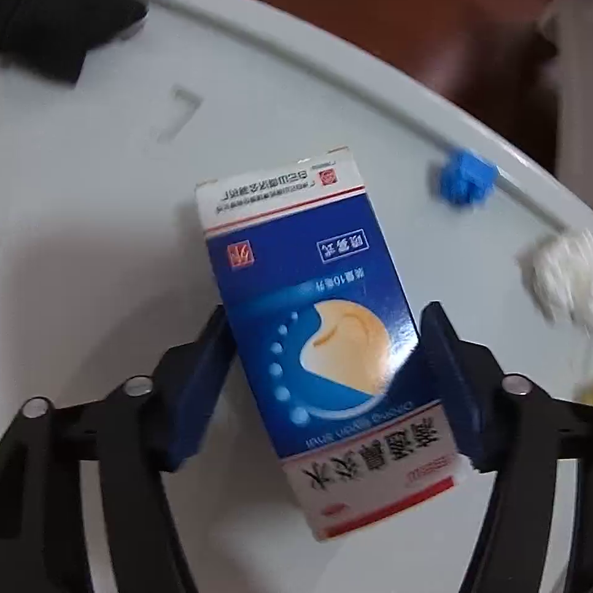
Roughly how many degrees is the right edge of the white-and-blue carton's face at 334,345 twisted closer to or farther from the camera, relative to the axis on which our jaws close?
6 degrees farther

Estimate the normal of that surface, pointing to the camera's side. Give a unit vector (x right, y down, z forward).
(0.02, -0.09, -1.00)

